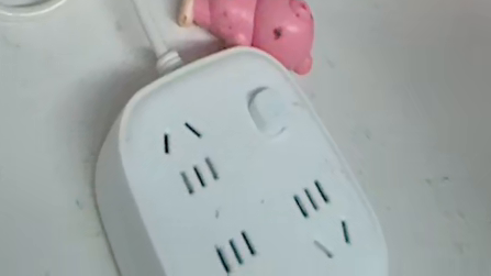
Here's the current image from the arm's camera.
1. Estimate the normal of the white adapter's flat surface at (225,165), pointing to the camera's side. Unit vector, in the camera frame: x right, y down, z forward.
[0.44, -0.49, -0.75]
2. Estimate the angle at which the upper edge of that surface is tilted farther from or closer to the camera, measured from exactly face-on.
Farther by 32°.
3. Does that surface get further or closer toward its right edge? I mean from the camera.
Further.
